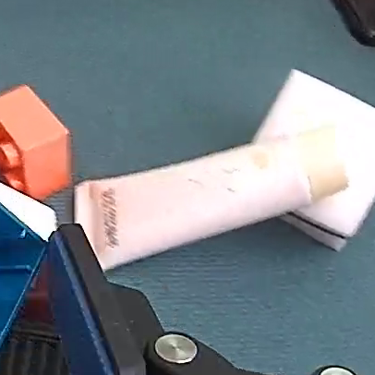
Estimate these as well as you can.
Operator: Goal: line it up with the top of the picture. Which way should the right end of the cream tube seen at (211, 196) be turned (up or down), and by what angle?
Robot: turn it 16 degrees down
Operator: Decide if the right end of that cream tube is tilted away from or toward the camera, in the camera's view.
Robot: toward the camera
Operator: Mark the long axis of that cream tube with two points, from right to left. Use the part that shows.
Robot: (342, 155) and (78, 231)
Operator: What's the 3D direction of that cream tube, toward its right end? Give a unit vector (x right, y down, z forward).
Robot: [0.94, -0.25, -0.22]
